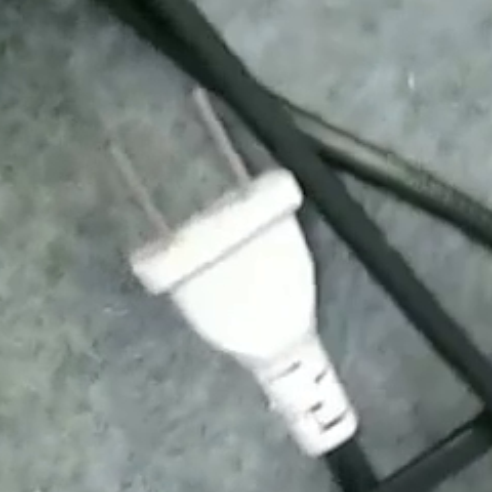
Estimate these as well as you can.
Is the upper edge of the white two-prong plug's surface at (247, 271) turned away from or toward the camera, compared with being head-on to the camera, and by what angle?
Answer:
0°.
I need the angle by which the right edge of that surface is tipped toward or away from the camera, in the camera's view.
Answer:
Away from the camera by 11°.
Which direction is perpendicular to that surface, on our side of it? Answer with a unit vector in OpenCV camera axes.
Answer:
[0.18, -0.02, -0.98]
